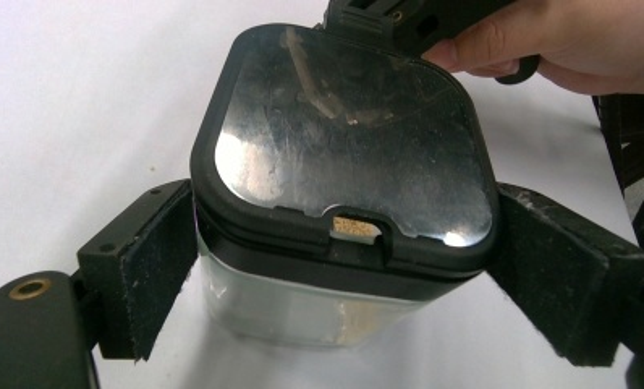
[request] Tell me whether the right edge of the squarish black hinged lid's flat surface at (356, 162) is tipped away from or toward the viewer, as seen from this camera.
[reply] Away from the viewer
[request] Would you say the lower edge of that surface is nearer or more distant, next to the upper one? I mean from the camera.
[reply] Nearer
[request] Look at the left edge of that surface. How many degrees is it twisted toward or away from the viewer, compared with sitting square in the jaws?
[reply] 10 degrees toward the viewer
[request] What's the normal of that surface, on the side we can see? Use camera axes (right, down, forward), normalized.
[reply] x=0.23, y=-0.50, z=-0.84
